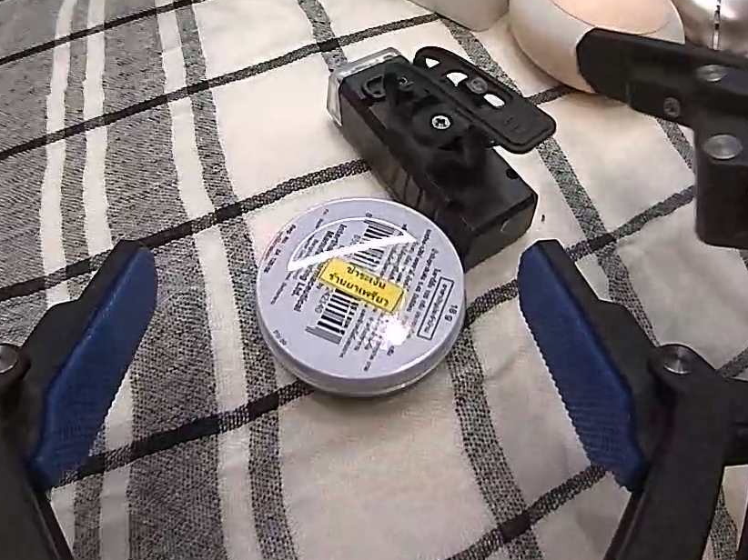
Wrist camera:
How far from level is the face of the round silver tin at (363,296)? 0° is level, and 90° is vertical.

1 degree

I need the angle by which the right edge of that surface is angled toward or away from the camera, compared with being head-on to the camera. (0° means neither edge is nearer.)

1 degree away

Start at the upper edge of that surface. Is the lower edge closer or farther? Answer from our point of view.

closer

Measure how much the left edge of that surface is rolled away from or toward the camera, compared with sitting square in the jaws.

2 degrees away

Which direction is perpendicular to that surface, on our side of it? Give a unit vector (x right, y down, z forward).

[0.03, -0.45, -0.89]

